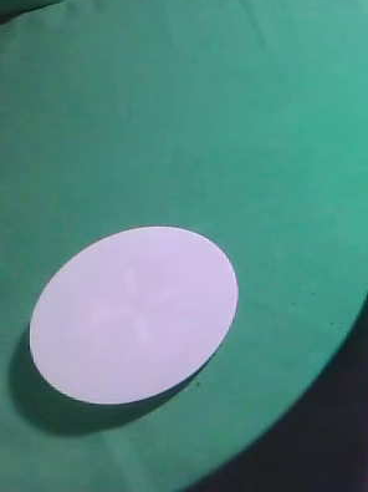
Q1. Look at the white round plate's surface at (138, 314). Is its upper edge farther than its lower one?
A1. Yes.

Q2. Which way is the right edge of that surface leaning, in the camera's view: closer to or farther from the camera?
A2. Closer.

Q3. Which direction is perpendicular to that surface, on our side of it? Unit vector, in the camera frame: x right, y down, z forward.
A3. [-0.27, -0.56, -0.78]

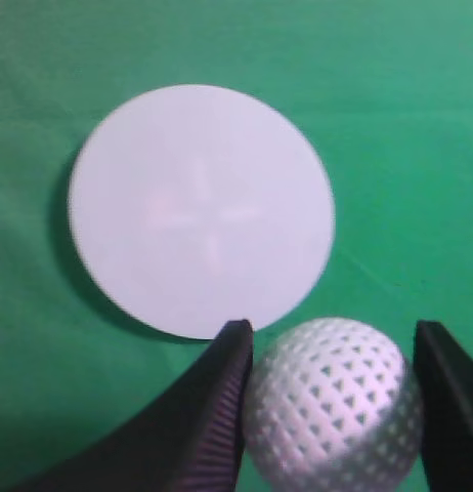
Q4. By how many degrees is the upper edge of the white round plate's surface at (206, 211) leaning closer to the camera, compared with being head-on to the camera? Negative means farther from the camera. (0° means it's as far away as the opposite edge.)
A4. 6

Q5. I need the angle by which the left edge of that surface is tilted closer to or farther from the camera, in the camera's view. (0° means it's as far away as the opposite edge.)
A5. Farther by 11°.

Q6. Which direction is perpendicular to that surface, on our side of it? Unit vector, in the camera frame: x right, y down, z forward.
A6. [-0.13, 0.16, -0.98]

